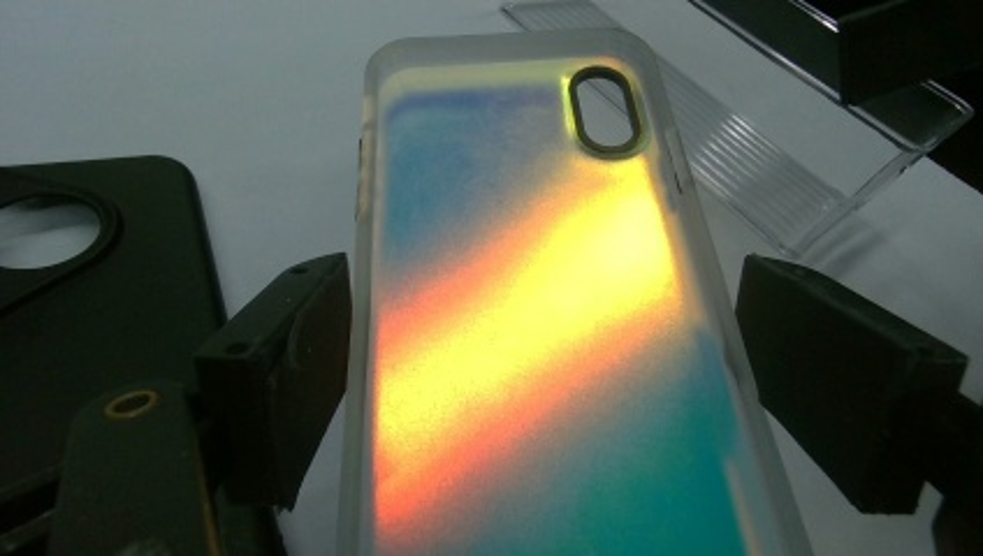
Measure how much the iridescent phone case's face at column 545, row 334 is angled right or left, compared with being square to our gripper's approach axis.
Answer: left by 2°
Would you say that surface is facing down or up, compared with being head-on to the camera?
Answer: up
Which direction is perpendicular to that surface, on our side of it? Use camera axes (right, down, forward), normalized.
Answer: x=-0.03, y=-0.40, z=-0.92
